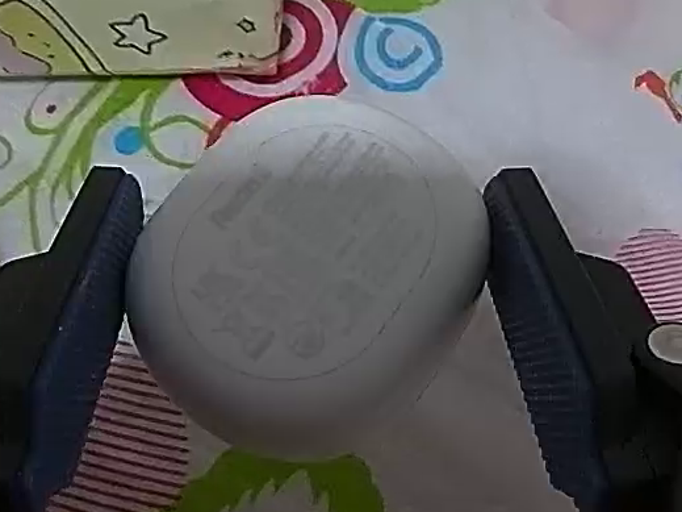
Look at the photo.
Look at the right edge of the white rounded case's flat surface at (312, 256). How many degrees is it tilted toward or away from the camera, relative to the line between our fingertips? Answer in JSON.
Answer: {"direction": "toward", "degrees": 3}
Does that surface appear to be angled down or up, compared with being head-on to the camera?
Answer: Up.
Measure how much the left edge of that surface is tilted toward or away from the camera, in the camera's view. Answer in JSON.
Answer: {"direction": "away", "degrees": 2}
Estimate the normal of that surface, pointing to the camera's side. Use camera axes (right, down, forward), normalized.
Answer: x=-0.01, y=-0.35, z=-0.94
